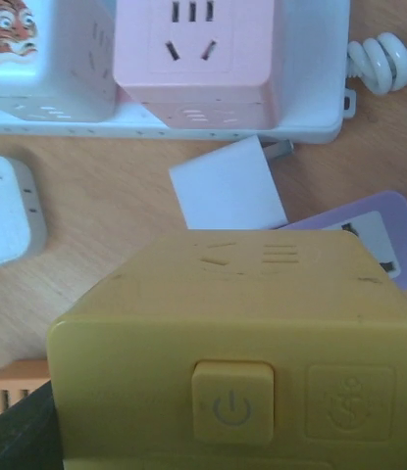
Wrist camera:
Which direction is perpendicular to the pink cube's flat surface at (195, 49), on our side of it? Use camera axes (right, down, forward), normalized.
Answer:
x=-0.22, y=0.00, z=-0.98
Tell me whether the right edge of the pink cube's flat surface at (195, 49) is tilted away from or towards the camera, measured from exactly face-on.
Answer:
Towards.
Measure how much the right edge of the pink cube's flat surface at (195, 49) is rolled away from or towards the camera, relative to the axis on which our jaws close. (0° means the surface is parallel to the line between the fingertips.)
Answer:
Towards by 6°.
